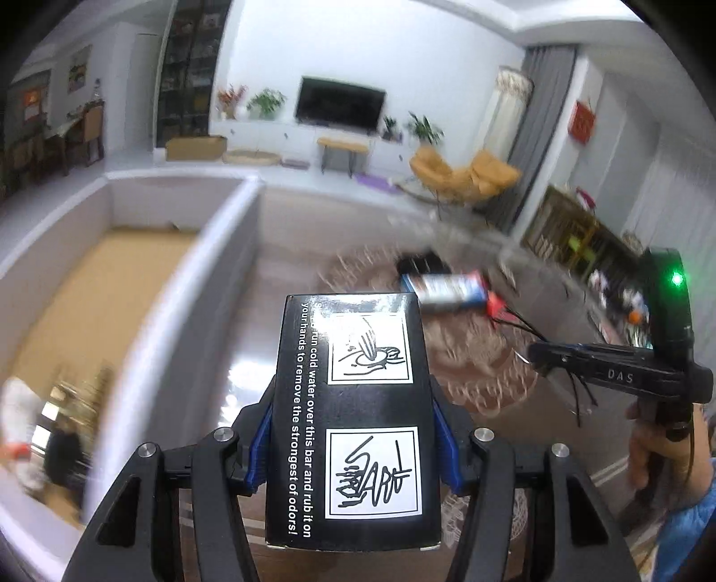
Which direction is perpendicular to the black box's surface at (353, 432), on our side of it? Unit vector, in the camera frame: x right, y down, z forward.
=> [0.02, -0.65, -0.76]
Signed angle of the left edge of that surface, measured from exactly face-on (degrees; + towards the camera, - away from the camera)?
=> 0
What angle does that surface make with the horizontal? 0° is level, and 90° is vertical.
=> 16°
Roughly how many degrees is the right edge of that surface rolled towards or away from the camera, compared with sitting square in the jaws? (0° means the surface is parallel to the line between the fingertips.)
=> towards by 1°
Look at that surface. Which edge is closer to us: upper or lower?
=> lower
